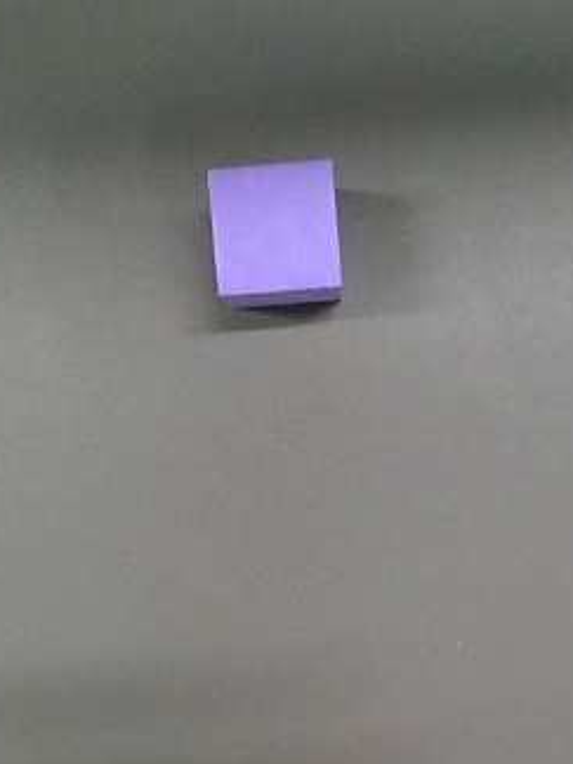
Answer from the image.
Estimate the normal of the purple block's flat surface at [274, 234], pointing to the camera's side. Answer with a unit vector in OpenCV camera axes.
[-0.07, -0.02, -1.00]
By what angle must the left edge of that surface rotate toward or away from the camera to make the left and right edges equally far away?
Turn it toward the camera by 5 degrees.
